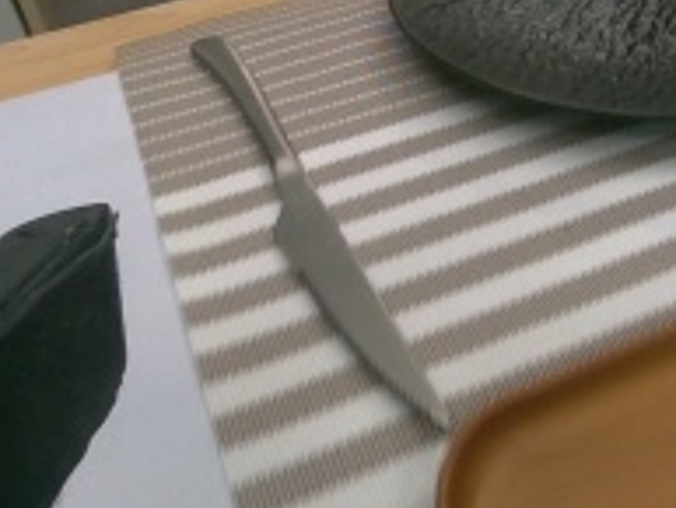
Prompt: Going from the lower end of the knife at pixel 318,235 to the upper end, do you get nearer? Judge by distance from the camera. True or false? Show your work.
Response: Ends: upper 214,33; lower 424,440
Axis, lower to upper (right, down, forward): x=-0.36, y=-0.67, z=0.65
Result: false

